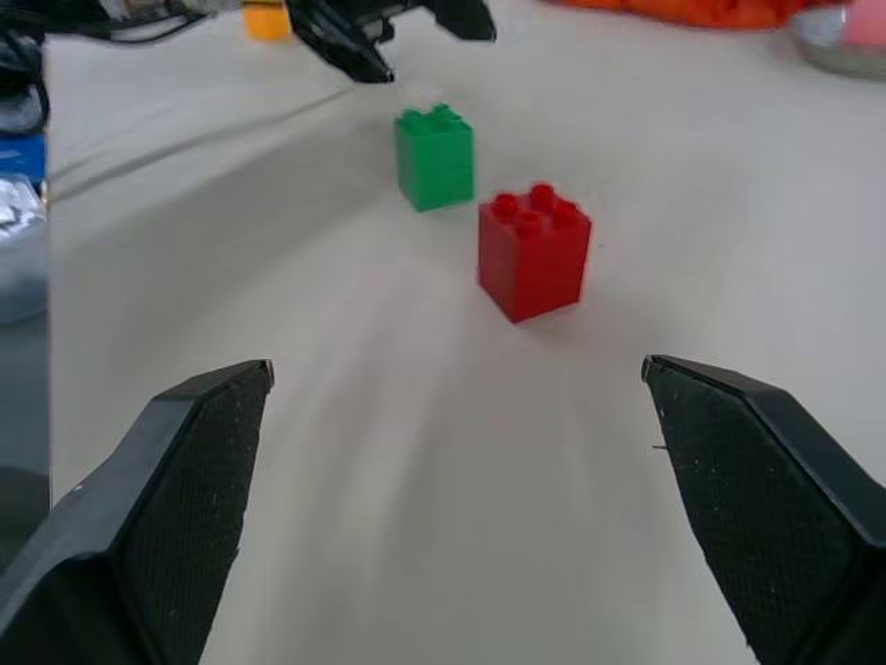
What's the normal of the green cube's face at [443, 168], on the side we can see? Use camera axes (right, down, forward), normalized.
[0.34, 0.59, -0.73]
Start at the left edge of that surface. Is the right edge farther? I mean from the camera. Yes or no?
Yes
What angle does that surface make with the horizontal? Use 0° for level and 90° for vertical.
87 degrees
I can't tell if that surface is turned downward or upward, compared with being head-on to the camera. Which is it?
Down
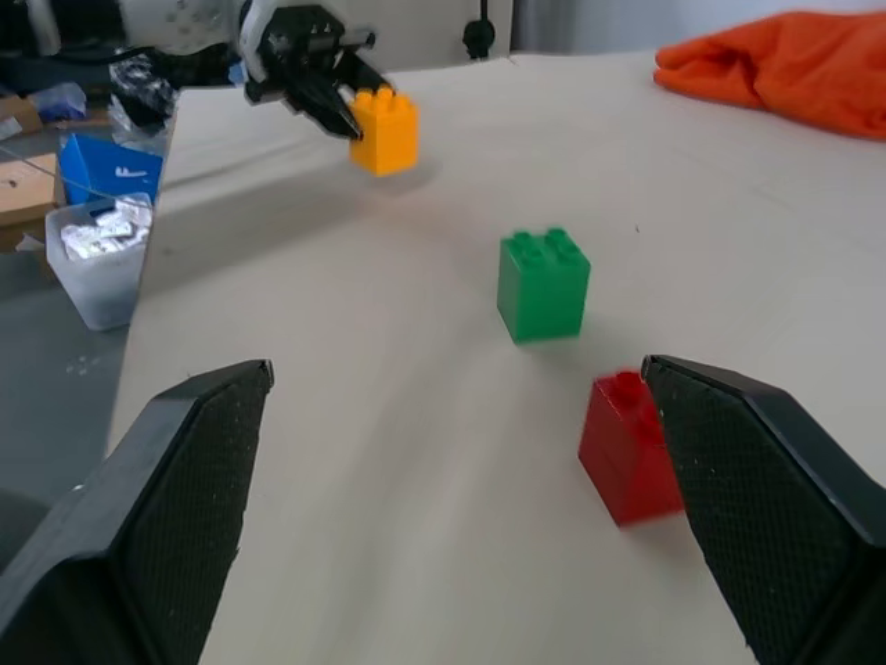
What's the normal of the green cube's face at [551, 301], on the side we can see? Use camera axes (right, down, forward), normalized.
[0.17, 0.58, -0.79]
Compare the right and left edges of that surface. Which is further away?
Right
